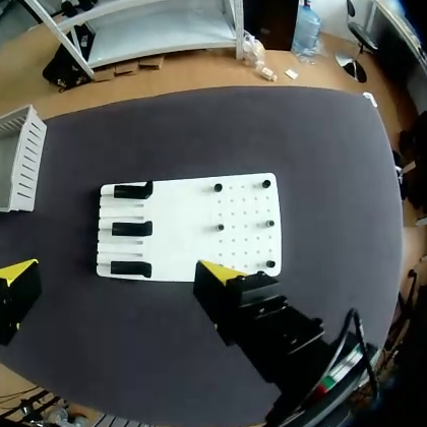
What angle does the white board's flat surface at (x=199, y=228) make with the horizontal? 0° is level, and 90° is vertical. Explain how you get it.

Normal (right, down, forward): x=0.04, y=-0.15, z=-0.99
Up: x=0.04, y=-0.15, z=-0.99
Result: 0 degrees

